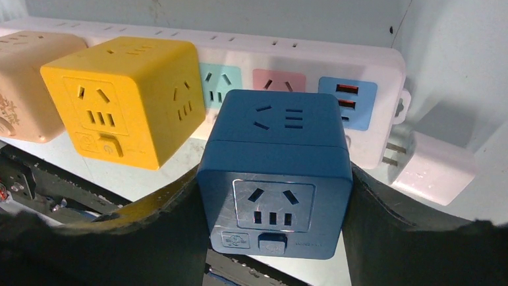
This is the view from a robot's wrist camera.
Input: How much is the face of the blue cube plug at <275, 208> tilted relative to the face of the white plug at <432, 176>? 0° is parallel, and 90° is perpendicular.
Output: 13°
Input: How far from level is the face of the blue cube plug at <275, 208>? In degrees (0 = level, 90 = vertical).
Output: 12°
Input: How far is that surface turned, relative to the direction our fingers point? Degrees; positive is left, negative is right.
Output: 3
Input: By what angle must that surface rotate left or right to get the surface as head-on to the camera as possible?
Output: turn it 5° right
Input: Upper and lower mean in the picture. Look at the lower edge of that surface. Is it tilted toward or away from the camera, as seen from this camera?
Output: away
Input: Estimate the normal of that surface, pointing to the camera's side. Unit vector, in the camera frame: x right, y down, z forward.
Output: (-0.11, 0.62, -0.78)
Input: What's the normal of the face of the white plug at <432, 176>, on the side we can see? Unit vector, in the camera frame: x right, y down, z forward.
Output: (-0.33, 0.59, -0.74)
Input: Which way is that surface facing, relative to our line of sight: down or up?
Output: down
